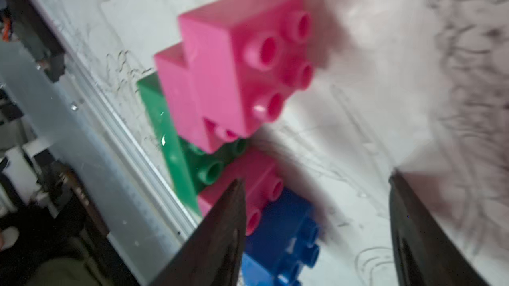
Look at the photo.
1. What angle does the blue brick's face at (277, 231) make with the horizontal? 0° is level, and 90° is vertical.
90 degrees.
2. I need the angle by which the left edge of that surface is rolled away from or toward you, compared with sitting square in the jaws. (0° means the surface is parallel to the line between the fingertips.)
Toward by 1 degree.
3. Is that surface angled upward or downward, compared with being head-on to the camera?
Up.
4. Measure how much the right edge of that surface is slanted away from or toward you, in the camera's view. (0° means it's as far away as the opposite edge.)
Toward by 5 degrees.
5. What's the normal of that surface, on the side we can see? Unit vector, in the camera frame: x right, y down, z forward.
x=-0.11, y=-0.68, z=-0.72
